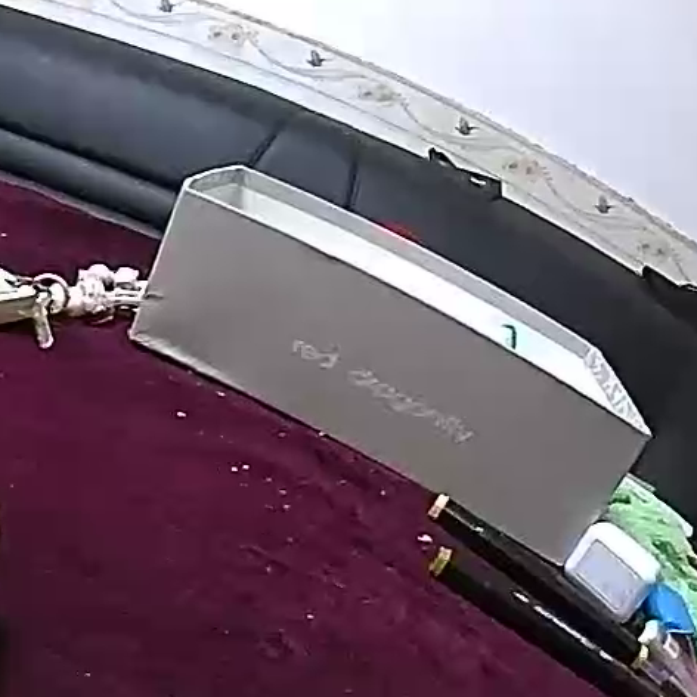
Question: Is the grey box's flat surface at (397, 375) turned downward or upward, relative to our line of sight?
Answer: downward

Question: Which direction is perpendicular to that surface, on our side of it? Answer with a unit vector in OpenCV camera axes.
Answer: [-0.09, 0.25, -0.96]

